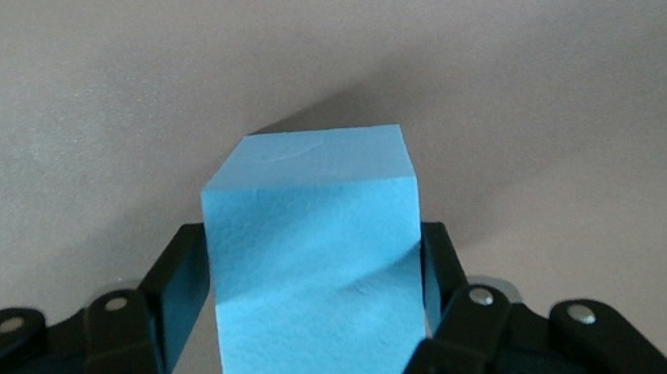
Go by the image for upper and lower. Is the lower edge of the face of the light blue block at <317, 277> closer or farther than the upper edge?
Farther
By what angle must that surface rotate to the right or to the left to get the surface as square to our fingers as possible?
Turn it right by 3°
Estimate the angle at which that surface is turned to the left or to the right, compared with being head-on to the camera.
Left by 6°
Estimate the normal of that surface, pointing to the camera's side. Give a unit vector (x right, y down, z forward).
(-0.06, 0.31, -0.95)
